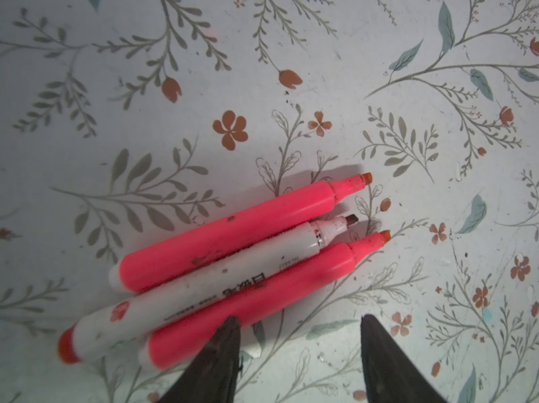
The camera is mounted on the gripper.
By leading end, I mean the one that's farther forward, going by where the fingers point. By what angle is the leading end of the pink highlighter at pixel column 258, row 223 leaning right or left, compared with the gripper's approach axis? Right by 70°.
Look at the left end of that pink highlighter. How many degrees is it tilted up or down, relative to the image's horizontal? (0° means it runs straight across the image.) Down by 22°.
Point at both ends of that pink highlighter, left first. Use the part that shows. column 110, row 284 and column 371, row 177
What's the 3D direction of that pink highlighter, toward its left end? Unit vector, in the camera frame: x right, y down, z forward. x=-0.94, y=0.35, z=-0.07
